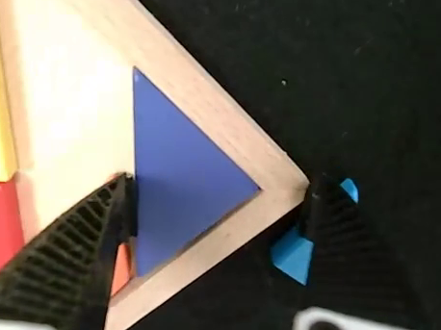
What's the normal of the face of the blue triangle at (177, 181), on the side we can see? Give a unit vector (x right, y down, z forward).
[0.05, 0.43, -0.90]
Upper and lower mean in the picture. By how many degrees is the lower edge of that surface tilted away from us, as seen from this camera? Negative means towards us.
28
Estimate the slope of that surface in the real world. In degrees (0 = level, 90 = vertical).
2 degrees
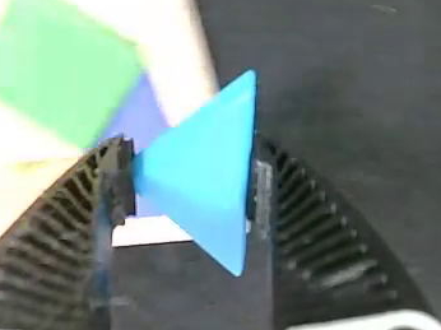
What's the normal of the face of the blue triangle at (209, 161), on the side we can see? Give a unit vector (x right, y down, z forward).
[-0.33, 0.21, -0.92]
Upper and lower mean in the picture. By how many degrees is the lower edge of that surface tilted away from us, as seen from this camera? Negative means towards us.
13
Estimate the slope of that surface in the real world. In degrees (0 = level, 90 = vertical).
27 degrees
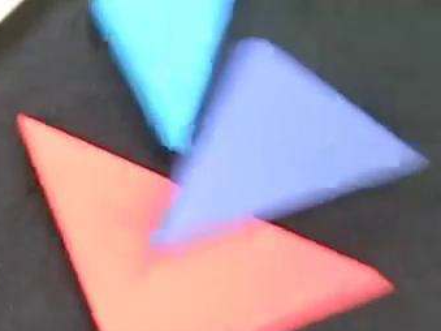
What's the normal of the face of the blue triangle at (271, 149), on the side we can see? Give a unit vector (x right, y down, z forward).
[0.38, 0.09, -0.92]
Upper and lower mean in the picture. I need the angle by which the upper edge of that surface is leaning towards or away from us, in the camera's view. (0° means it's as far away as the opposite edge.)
5 degrees towards
